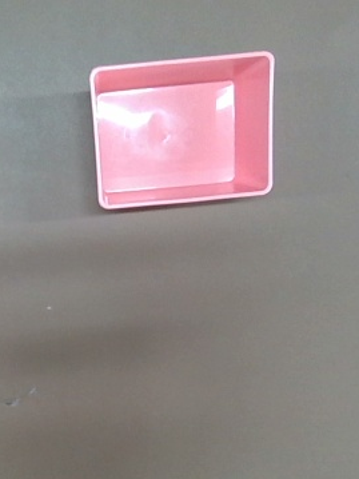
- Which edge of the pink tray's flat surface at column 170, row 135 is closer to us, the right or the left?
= The left edge.
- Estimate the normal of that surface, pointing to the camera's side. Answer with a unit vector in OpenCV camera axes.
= [0.23, 0.14, -0.96]
